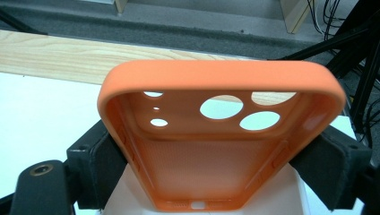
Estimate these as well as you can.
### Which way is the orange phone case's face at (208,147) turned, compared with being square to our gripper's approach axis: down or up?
Down

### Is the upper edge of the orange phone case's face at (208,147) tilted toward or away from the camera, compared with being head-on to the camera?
Toward the camera

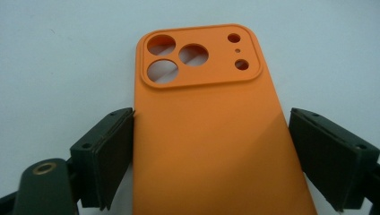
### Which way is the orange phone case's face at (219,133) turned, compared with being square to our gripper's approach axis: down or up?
Up

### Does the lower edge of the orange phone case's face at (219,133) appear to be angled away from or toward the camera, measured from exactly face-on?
Toward the camera

